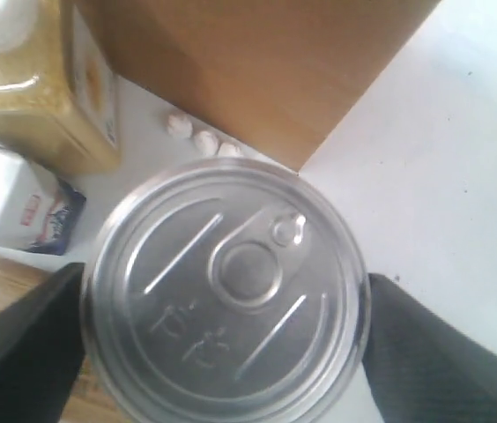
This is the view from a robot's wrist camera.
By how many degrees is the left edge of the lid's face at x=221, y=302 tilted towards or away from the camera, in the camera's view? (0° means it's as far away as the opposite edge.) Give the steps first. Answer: Normal (right, down, forward): (0.12, -0.06, -0.99)
Result: towards by 3°
